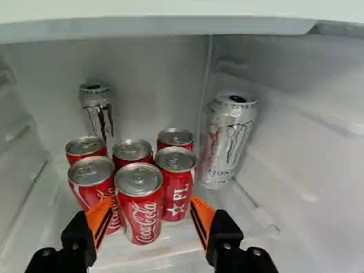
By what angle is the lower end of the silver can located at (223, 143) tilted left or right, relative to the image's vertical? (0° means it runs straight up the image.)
17° left
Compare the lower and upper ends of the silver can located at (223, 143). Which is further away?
lower
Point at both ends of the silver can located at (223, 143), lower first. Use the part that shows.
(210, 188) and (239, 91)
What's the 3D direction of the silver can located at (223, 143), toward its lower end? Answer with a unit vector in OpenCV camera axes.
x=-0.09, y=0.89, z=0.44
